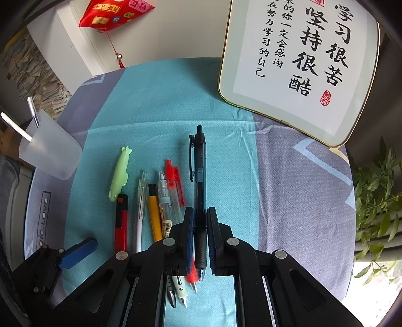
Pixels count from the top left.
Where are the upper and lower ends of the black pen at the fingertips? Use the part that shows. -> x=197, y=125 and x=202, y=280
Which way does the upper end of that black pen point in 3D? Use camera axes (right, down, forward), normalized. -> (-0.03, -0.88, 0.47)
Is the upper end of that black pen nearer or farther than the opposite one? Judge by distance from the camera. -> farther
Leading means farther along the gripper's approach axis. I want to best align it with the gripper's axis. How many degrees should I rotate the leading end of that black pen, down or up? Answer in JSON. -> {"turn": "down", "degrees": 50}
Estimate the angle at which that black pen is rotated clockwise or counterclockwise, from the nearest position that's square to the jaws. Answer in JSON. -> {"direction": "counterclockwise", "degrees": 2}
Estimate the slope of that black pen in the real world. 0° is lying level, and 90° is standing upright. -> 4°
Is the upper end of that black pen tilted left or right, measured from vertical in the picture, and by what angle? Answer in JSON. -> {"direction": "left", "degrees": 2}
